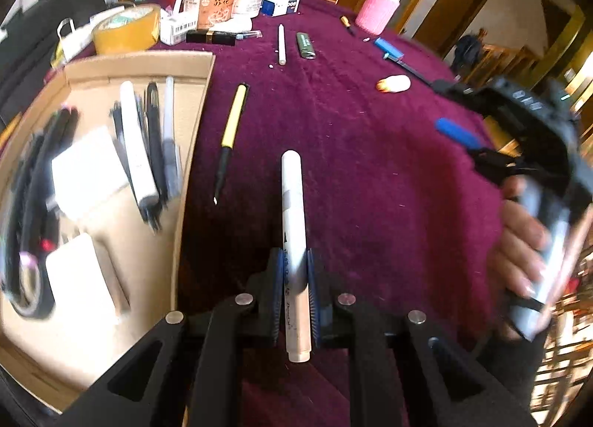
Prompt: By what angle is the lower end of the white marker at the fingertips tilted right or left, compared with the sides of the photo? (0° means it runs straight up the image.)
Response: 2° right

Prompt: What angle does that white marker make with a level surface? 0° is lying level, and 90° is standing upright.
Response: 3°

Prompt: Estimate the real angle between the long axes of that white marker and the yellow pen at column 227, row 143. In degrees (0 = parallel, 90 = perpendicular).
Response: 5°

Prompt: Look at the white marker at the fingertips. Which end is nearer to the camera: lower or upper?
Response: lower

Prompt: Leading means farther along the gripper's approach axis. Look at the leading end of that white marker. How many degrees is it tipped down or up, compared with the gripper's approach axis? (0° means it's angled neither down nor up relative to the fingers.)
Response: 45° up

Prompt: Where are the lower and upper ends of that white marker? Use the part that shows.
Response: column 299, row 362 and column 291, row 150

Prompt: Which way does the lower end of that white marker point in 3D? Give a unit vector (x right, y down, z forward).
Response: [0.04, 0.91, -0.42]

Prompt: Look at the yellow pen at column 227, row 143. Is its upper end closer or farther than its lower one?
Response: farther

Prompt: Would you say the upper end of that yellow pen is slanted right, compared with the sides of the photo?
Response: yes

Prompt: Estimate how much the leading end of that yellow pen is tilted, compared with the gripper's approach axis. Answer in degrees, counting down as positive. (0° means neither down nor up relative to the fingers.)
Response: -49

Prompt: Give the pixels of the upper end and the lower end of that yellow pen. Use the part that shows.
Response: column 244, row 83 and column 215, row 204

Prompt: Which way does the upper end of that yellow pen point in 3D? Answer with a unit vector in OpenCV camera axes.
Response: [0.02, -0.93, 0.36]

